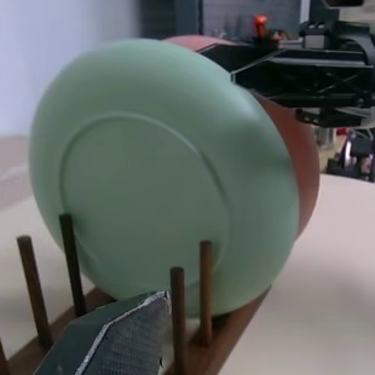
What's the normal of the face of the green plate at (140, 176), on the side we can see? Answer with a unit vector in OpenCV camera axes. x=-0.41, y=0.31, z=-0.86
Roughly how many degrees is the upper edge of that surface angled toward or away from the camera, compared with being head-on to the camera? Toward the camera by 20 degrees.
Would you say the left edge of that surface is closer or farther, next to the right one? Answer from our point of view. Farther.
